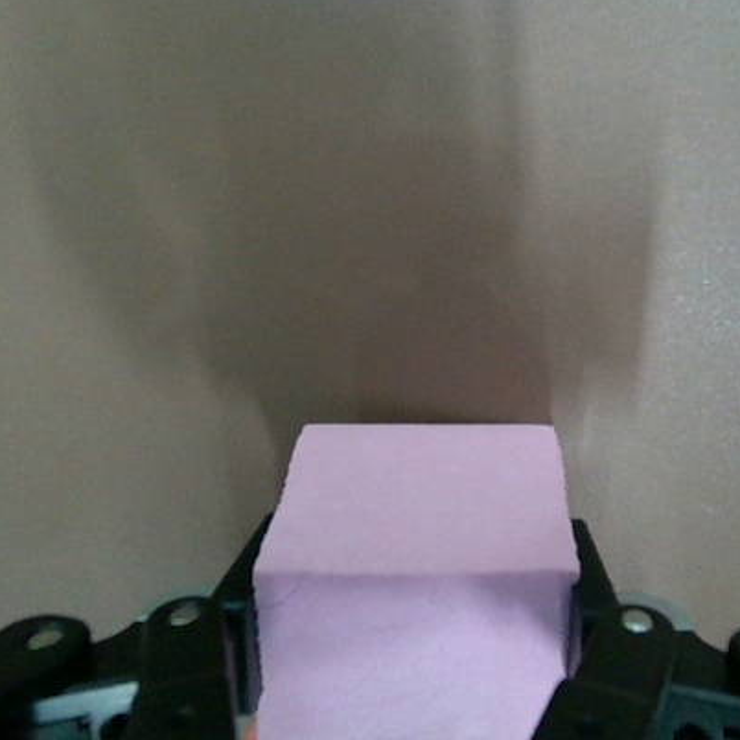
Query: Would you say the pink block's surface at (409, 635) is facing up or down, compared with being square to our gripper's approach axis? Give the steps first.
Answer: Normal (right, down, forward): x=-0.08, y=0.32, z=-0.95
Fingers: x=0.14, y=-0.18, z=0.97
Result: Down.
